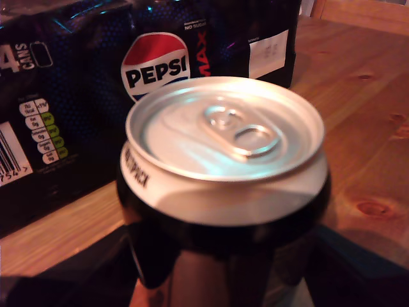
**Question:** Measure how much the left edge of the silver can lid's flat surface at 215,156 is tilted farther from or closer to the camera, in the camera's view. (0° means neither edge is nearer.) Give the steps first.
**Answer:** Normal (right, down, forward): (0.03, -0.77, -0.63)
Result: 5° closer.

